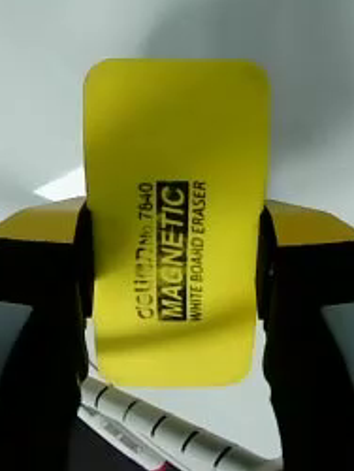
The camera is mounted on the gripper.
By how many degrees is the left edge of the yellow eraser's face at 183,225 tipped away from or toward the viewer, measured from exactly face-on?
2° toward the viewer

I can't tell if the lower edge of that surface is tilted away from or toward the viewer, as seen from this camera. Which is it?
away from the viewer

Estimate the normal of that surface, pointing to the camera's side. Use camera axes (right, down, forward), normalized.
(0.02, 0.37, -0.93)

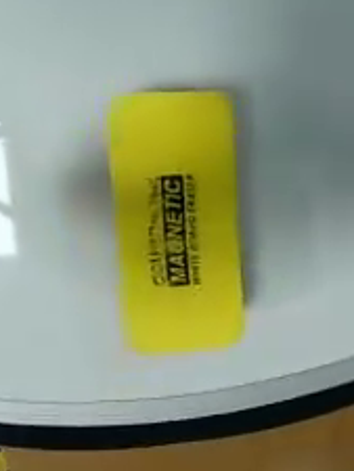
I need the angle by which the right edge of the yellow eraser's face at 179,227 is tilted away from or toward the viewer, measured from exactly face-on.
4° away from the viewer

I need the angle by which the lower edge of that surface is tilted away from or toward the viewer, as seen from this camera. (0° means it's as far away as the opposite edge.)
13° away from the viewer

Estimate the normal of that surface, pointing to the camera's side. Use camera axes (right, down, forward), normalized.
(0.07, 0.24, -0.97)

